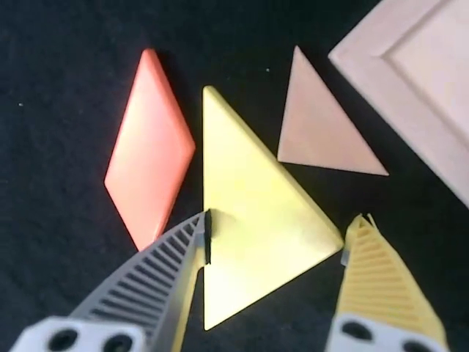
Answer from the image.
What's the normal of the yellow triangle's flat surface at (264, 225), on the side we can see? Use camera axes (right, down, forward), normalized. x=-0.11, y=0.34, z=-0.93
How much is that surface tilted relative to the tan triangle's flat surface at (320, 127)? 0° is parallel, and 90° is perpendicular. 3 deg
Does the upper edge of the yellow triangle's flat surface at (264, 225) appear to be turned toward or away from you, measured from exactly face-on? toward
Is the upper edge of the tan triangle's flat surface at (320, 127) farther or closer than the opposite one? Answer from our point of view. closer
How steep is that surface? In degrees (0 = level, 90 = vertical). 1 deg
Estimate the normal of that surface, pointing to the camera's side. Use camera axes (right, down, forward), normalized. x=-0.09, y=0.31, z=-0.95
